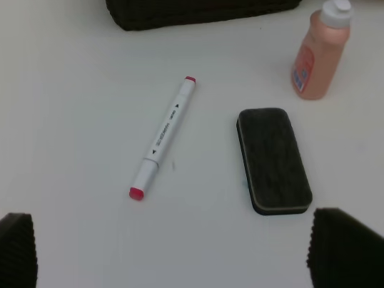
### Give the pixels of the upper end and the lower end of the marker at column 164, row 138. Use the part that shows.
column 193, row 77 and column 134, row 199

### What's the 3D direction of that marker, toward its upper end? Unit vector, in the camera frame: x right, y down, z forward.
x=0.34, y=-0.77, z=0.53

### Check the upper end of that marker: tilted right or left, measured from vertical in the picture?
Right

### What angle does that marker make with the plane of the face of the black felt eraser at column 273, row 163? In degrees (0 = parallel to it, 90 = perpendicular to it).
0°

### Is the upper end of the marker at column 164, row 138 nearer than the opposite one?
Nope

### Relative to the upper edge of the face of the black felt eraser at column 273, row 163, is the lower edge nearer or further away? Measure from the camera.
Nearer

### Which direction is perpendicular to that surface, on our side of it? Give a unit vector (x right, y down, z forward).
x=0.06, y=-0.54, z=-0.84

